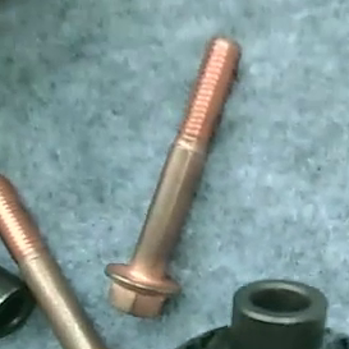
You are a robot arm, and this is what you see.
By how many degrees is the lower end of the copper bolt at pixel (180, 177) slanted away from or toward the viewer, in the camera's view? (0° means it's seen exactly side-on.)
Away by 2°.
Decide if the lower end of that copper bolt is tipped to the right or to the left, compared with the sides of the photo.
Left.
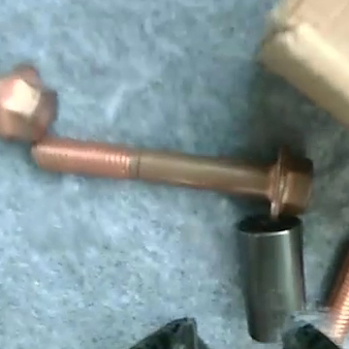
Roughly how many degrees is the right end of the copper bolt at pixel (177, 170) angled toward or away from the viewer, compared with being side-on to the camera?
Toward by 13°.
